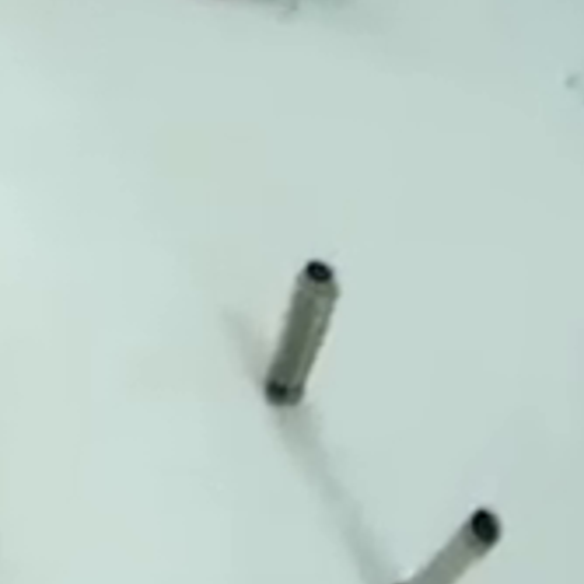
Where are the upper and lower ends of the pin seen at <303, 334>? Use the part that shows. <325, 263> and <277, 403>
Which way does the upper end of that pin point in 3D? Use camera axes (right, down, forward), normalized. (0.21, -0.68, -0.70)
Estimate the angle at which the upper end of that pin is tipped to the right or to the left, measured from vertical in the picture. to the right by 19 degrees
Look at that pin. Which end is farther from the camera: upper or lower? the lower end
